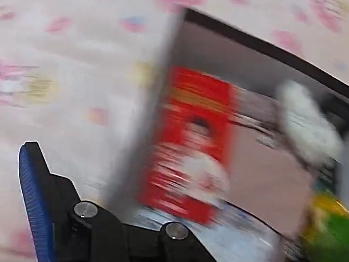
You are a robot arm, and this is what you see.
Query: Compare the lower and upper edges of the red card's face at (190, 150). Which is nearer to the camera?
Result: lower
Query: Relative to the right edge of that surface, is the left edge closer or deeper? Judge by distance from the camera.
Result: closer
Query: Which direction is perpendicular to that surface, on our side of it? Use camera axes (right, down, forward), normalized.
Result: [0.33, -0.43, -0.84]
